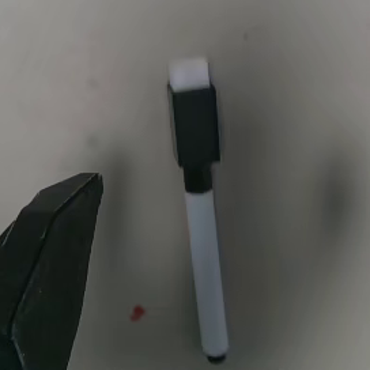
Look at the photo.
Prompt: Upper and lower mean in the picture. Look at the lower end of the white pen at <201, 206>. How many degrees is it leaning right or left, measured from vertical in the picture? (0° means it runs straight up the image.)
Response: 5° right

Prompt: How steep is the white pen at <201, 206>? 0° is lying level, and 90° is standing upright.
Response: 7°

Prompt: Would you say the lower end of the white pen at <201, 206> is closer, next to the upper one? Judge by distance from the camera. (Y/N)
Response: N

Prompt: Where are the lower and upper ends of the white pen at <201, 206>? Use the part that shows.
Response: <214, 362> and <188, 59>

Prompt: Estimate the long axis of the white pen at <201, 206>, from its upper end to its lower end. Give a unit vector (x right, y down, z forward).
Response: (0.09, 0.82, 0.56)

